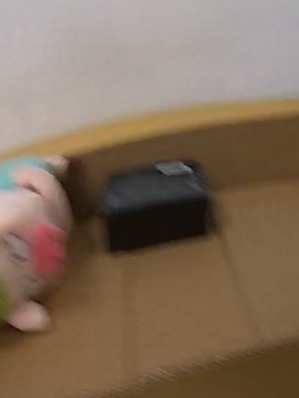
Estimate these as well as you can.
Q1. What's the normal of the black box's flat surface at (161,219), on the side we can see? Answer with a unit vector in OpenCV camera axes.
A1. [0.03, 0.35, -0.94]

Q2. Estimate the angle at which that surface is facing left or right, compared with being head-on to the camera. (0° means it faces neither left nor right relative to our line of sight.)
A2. 4 degrees right

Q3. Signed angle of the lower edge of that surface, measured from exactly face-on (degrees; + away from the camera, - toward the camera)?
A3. 23

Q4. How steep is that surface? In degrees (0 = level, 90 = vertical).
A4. 86 degrees

